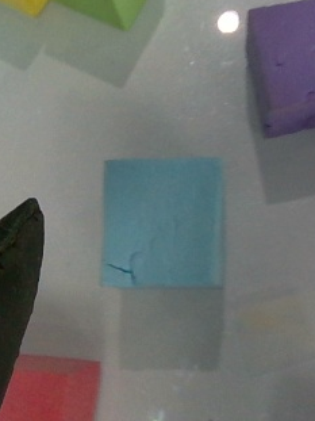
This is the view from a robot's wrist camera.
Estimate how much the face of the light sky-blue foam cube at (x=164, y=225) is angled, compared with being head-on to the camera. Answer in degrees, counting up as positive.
8

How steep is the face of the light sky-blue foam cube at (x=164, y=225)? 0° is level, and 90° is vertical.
1 degree

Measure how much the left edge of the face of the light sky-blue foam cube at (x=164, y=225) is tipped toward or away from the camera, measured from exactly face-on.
8 degrees away

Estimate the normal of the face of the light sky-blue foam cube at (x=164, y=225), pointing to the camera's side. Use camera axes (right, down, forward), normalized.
x=-0.15, y=-0.16, z=-0.97

